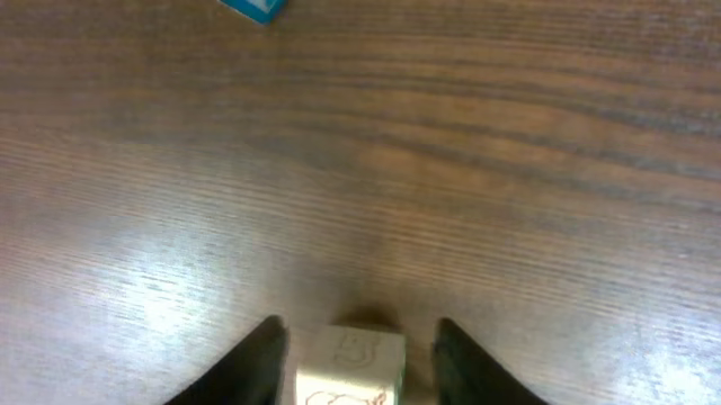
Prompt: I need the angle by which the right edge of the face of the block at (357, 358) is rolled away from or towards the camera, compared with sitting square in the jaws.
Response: 3 degrees away

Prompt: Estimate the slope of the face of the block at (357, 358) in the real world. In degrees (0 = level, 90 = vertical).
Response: 87 degrees

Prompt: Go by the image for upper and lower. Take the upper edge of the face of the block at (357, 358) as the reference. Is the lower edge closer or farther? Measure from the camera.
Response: closer

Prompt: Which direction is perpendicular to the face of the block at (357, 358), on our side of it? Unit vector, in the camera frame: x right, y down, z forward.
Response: [0.05, -0.96, -0.26]

